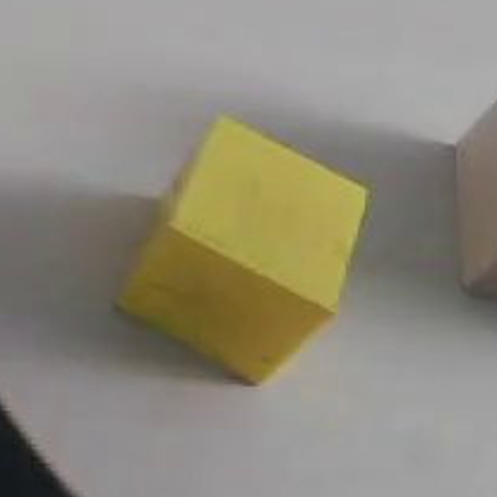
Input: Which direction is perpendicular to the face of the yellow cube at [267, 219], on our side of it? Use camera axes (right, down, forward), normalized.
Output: (0.41, -0.51, -0.76)
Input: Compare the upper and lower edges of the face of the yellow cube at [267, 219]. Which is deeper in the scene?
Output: Upper.
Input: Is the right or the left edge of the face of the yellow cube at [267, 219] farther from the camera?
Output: Right.
